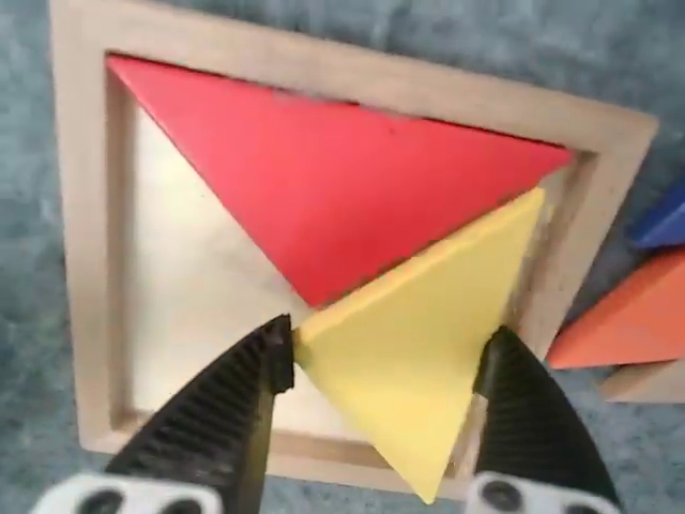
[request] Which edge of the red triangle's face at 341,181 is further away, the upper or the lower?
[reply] lower
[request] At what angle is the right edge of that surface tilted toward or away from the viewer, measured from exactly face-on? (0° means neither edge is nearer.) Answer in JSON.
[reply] {"direction": "none", "degrees": 0}
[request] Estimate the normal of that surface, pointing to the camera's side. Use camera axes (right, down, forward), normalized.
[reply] x=0.00, y=0.43, z=-0.90
